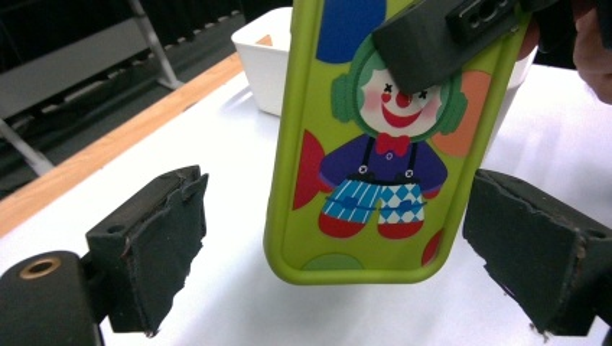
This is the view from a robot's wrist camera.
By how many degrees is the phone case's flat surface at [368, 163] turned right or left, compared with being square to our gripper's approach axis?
10° right.
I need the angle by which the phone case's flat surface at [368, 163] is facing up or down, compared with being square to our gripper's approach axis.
2° down.
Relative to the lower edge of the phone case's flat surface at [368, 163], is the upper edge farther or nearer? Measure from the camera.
Nearer.
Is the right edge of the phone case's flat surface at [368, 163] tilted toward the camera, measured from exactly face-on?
No.
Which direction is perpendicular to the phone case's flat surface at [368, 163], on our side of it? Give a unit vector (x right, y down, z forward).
[0.17, 0.35, -0.92]
